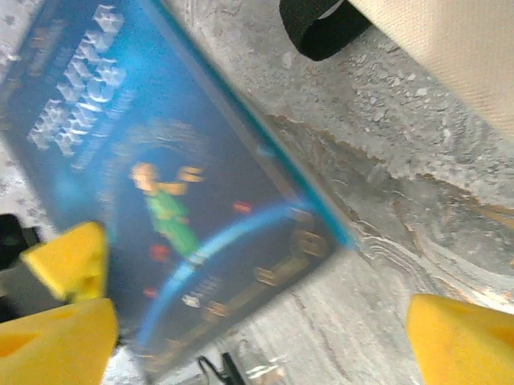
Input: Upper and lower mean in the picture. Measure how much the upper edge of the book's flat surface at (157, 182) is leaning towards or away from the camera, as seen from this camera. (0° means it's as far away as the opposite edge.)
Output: 8° towards the camera.
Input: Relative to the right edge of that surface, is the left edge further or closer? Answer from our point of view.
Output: Further.
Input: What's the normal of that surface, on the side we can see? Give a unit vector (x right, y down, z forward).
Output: (-0.48, 0.13, -0.87)
